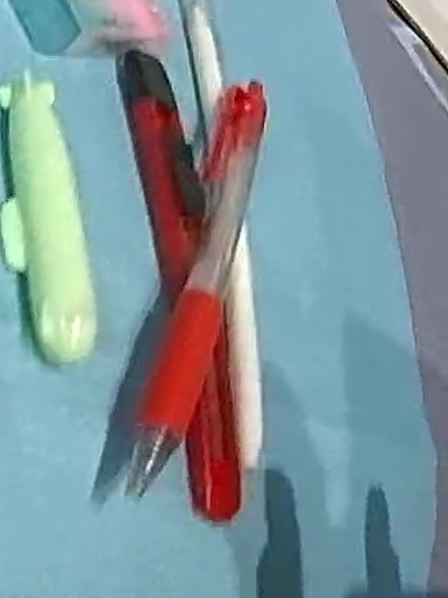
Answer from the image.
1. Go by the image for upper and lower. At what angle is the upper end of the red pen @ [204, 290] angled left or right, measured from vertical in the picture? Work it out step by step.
Ends: upper [248, 81]; lower [141, 495]
Result: 14° right
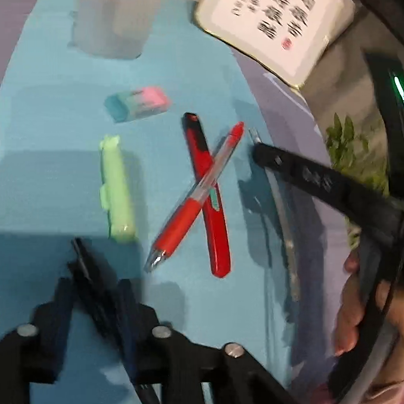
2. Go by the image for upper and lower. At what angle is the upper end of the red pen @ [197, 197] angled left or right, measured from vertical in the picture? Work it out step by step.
Ends: upper [242, 122]; lower [146, 270]
Result: 33° right
